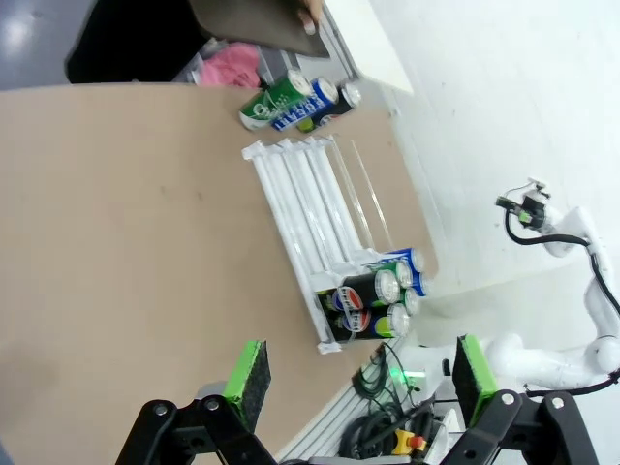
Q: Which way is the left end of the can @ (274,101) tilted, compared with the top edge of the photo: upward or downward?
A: Down.
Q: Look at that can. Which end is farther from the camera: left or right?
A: Left.
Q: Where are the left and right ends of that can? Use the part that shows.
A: (243,124) and (305,78)
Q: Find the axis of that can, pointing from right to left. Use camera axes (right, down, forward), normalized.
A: x=-0.72, y=0.27, z=0.64
